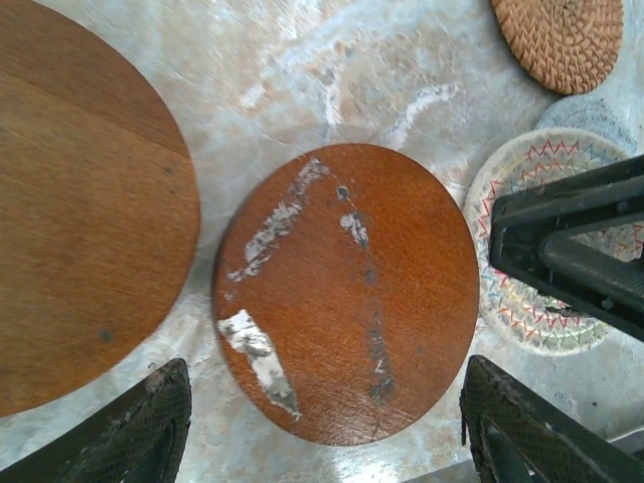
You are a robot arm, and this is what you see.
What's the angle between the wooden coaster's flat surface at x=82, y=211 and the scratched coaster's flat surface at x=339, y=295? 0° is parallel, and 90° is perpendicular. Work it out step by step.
Normal (right, down, forward): [0.42, -0.01, -0.91]
Other normal: [0.43, -0.01, -0.90]
Result: 0°
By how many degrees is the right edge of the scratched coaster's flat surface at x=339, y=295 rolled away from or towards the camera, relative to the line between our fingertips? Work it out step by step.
Normal (right, down, forward): [0.43, -0.01, -0.90]
Line between the fingertips: [1.00, -0.01, -0.01]
Result: away from the camera by 26°
